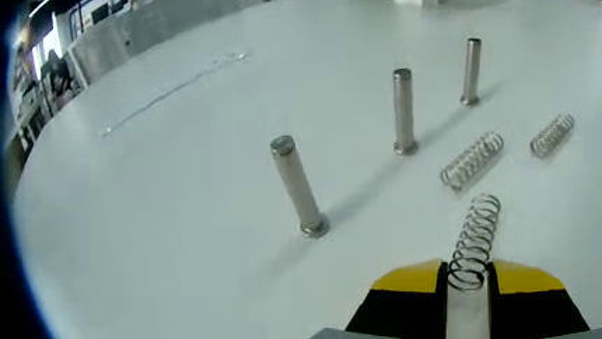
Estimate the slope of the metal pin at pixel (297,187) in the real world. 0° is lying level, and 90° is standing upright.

88°.

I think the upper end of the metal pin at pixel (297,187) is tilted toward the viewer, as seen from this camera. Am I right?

Yes.

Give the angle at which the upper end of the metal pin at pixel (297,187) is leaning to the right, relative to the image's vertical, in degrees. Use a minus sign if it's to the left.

-23

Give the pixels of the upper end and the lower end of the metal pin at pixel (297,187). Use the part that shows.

(278,137) and (320,236)

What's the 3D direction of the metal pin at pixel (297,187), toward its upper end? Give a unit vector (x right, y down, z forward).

x=-0.28, y=-0.73, z=-0.63

